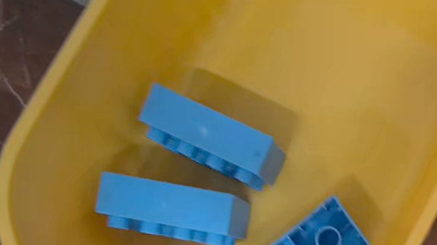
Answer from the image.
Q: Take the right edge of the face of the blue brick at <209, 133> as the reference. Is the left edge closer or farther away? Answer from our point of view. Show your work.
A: Normal (right, down, forward): x=-0.32, y=-0.30, z=-0.90
Result: farther away
